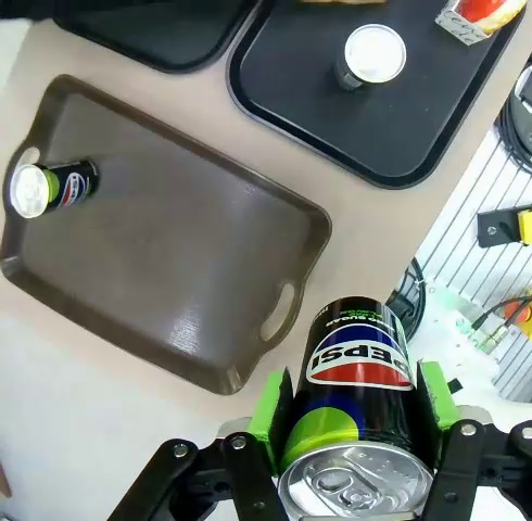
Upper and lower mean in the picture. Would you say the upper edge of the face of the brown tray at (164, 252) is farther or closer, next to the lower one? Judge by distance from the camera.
Closer.

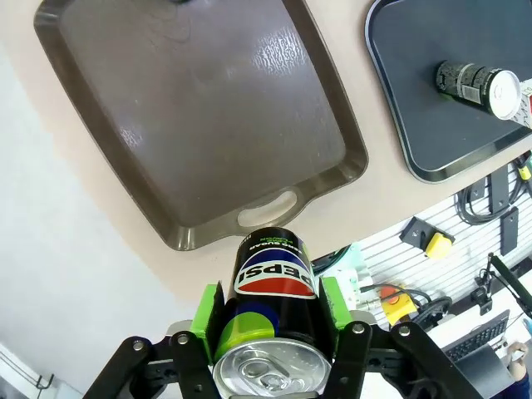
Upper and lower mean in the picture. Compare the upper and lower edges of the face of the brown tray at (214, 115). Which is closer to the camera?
The upper edge.

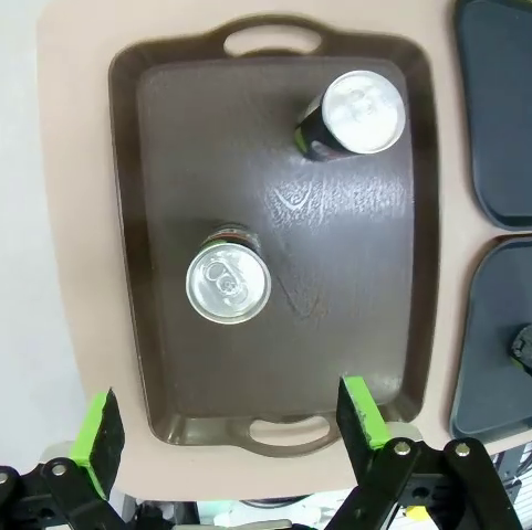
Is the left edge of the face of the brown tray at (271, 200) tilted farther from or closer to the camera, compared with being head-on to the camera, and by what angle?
5° closer to the camera.

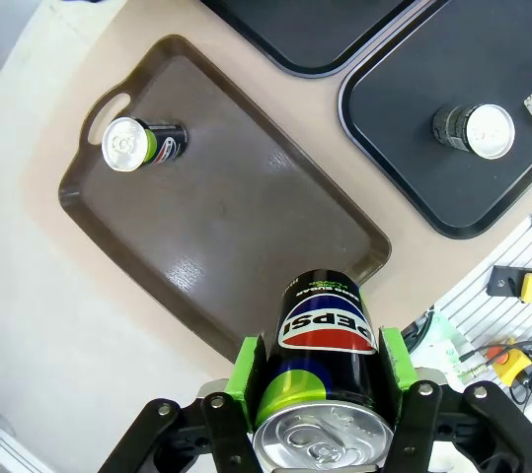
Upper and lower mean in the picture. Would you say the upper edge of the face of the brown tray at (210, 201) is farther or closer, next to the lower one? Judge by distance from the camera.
Closer.

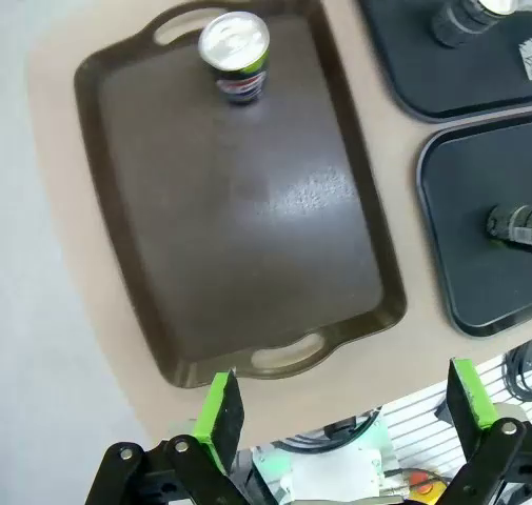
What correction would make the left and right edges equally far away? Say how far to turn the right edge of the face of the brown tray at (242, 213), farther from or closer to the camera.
Turn it 5° farther from the camera.

